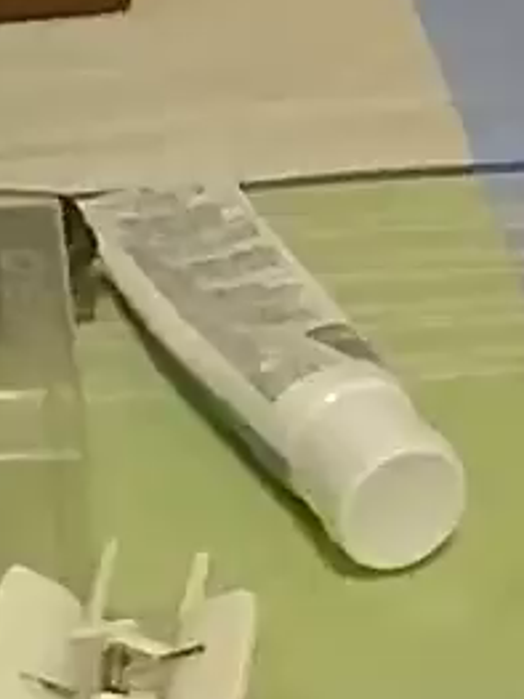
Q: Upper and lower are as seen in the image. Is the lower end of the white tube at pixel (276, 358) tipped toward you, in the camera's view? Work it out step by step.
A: Ends: lower (432, 551); upper (113, 171)
Axis, upper to lower (right, down, forward): (0.38, 0.46, -0.80)
Result: Yes
